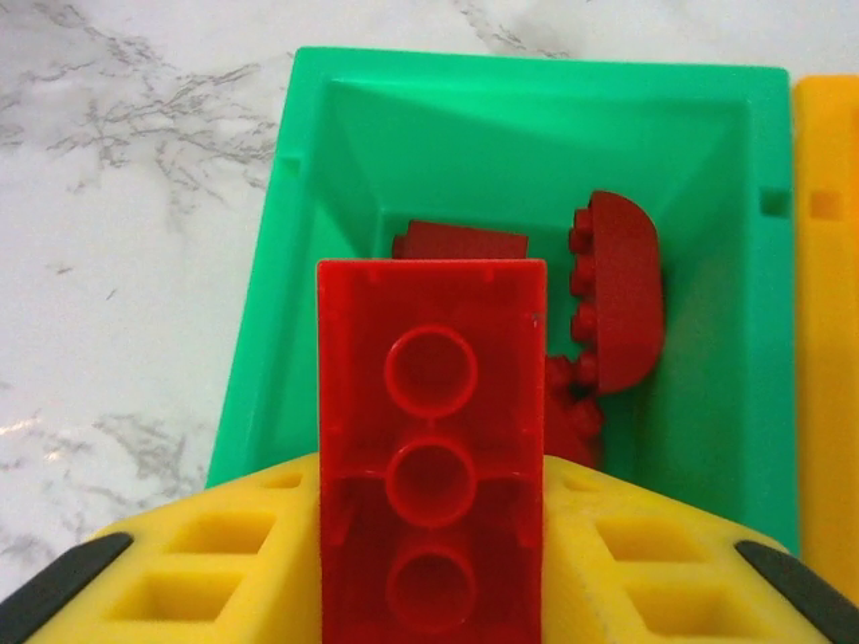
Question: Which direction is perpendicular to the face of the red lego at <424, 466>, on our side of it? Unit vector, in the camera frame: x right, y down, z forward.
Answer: x=-0.01, y=0.01, z=-1.00

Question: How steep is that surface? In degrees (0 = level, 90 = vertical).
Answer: 14°

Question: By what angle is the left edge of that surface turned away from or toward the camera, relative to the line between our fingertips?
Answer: 0°

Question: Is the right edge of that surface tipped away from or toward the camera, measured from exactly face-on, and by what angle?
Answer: 1° toward the camera

